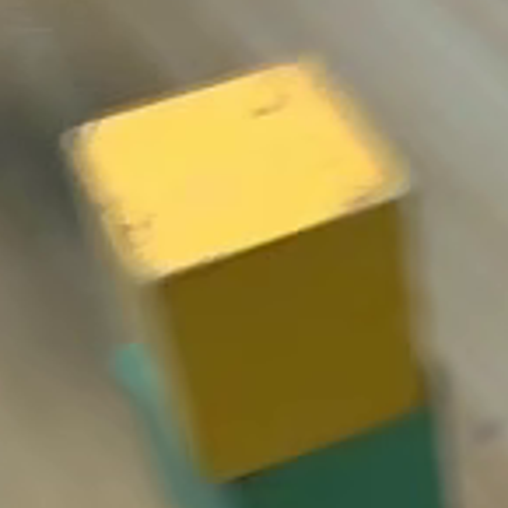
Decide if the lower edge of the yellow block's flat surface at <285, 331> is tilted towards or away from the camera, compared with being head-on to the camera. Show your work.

Normal (right, down, forward): [0.34, 0.45, -0.83]
Result: away from the camera

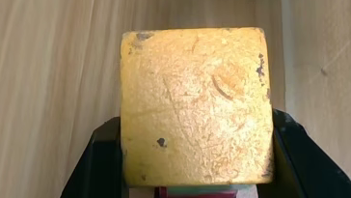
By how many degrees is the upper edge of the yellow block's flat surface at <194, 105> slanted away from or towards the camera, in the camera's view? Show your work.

Normal (right, down, forward): [0.02, -0.15, -0.99]
Result: away from the camera by 8°

